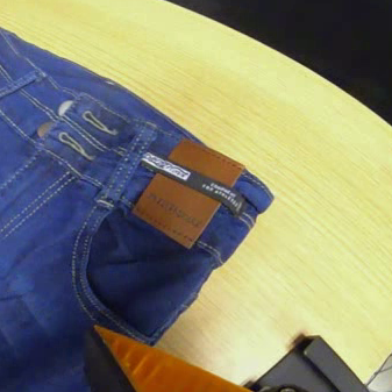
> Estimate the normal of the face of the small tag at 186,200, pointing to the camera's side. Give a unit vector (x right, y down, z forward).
x=-0.17, y=-0.30, z=-0.94
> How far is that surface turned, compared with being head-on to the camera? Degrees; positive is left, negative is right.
11
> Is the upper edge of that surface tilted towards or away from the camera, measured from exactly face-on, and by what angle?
Away from the camera by 17°
